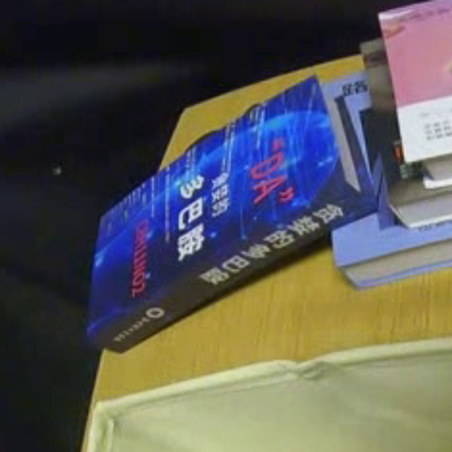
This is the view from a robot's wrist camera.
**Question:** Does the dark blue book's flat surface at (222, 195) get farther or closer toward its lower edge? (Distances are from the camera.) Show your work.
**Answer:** Normal (right, down, forward): [-0.70, -0.47, -0.53]
Result: closer

